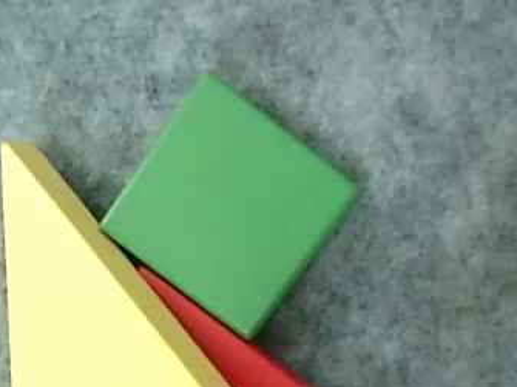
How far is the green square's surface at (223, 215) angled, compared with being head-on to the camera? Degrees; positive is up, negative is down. 6
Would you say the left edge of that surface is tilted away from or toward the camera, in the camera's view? Away from the camera.
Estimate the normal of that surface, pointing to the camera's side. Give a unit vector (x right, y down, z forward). (-0.16, -0.14, -0.98)
